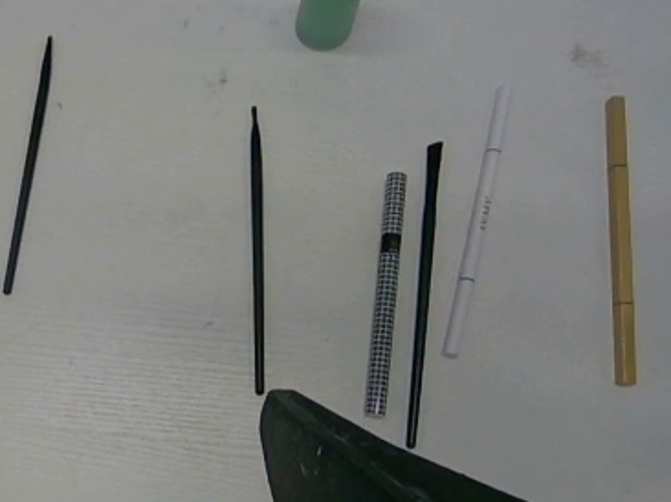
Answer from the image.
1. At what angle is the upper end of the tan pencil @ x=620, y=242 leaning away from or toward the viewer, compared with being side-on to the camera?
23° away
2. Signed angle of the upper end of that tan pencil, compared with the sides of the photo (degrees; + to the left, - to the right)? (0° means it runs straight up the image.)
2
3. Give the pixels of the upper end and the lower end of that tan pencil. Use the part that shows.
x=615, y=97 and x=625, y=385
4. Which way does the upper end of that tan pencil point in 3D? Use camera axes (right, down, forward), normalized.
[0.05, -0.93, 0.38]
